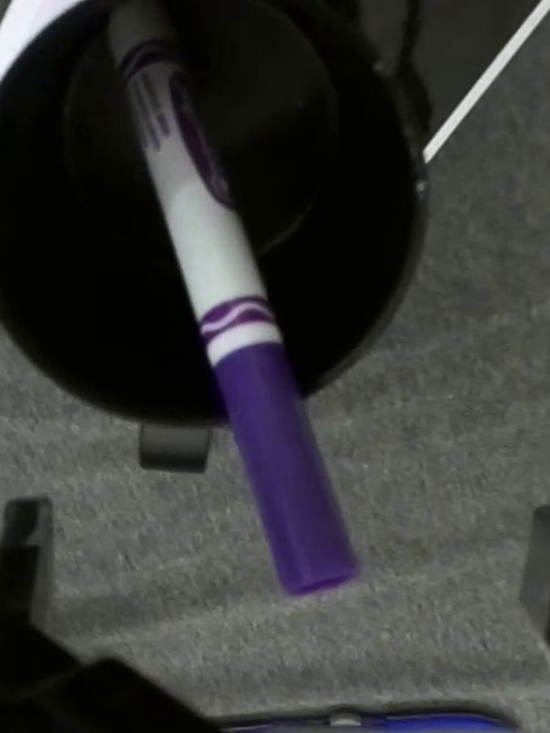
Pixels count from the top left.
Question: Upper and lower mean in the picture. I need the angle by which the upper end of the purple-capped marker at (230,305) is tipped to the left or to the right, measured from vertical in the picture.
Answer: 19° left

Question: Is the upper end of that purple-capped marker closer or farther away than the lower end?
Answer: farther away

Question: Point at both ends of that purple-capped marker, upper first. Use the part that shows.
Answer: (126,0) and (326,588)

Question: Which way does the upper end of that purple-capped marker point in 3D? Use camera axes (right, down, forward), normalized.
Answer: x=-0.31, y=-0.87, z=0.39

